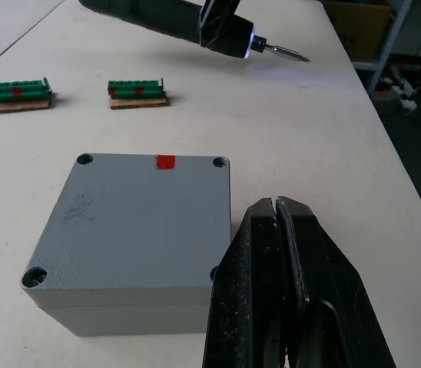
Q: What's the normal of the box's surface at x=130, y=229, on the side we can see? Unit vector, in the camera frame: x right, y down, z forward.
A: [-0.02, -0.68, -0.74]
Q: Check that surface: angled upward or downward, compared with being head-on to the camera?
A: upward
